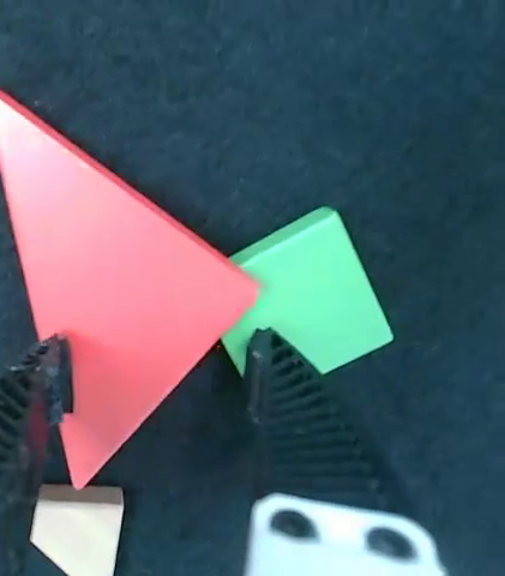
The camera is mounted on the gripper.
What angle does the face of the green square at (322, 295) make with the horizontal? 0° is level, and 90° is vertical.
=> 3 deg
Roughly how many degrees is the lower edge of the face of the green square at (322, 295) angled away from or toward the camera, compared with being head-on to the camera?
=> 22 deg away
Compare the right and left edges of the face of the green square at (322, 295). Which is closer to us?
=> left
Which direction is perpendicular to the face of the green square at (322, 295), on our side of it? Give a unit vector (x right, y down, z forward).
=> x=0.27, y=0.34, z=-0.90
